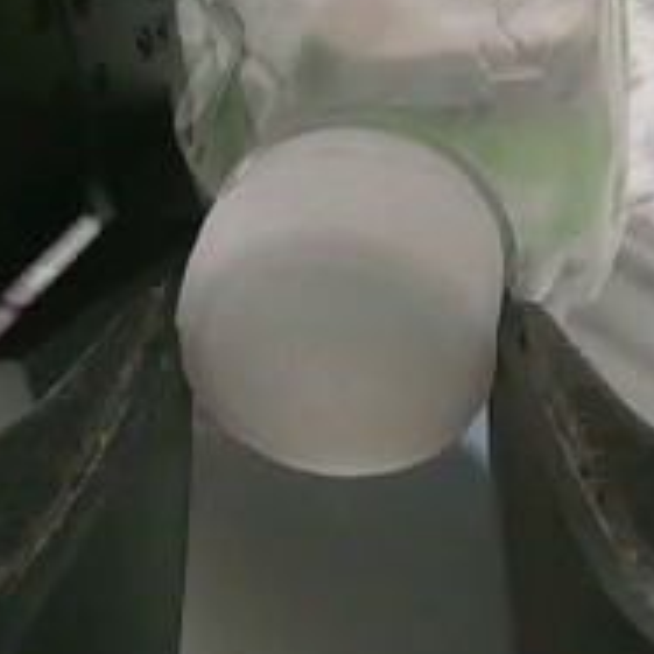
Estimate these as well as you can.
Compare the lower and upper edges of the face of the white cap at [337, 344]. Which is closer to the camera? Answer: the upper edge
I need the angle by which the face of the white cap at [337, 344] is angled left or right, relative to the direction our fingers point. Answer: 4° left
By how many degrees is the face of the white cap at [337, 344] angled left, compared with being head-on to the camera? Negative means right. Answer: 5
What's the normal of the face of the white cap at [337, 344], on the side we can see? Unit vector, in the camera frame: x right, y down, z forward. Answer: (-0.08, 0.38, -0.92)
